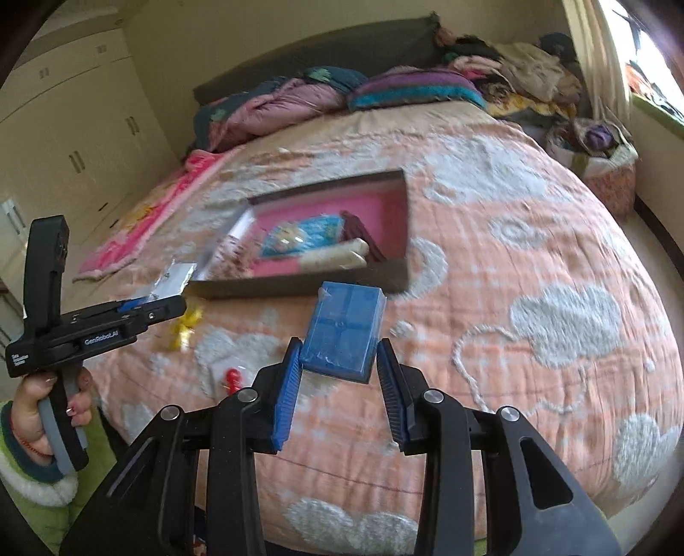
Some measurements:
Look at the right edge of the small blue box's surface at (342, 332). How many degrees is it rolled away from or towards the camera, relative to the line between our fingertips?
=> towards by 10°
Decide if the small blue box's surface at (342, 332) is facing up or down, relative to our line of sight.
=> up
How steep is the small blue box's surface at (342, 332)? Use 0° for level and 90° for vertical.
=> 17°
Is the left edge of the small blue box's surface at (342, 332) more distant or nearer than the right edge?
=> more distant
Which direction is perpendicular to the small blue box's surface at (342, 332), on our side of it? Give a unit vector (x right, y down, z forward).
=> x=-0.16, y=-0.46, z=-0.88
